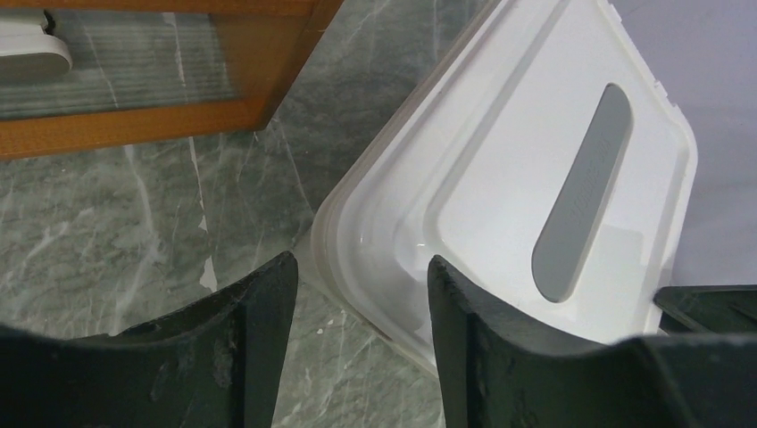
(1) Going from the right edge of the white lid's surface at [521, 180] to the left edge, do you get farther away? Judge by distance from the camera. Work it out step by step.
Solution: Normal (right, down, forward): (0.50, -0.13, -0.85)
Result: No.
